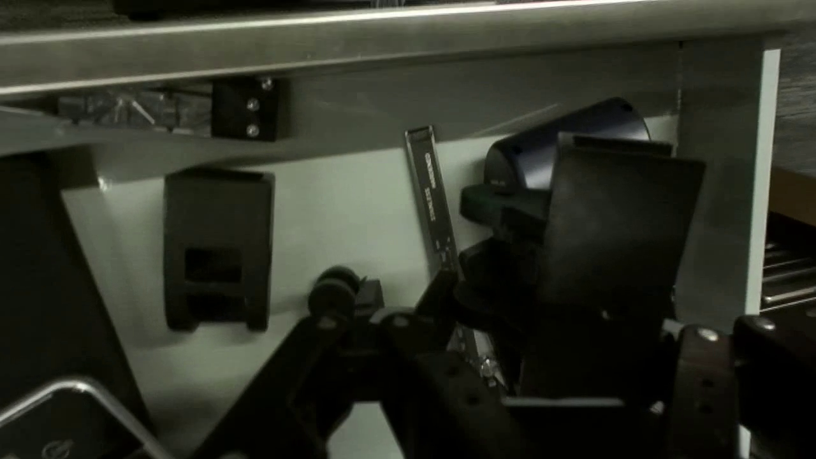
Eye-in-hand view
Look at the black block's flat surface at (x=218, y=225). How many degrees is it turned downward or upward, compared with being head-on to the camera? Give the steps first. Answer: Normal (right, down, forward): x=0.23, y=0.21, z=-0.95
Result: Downward by 12 deg
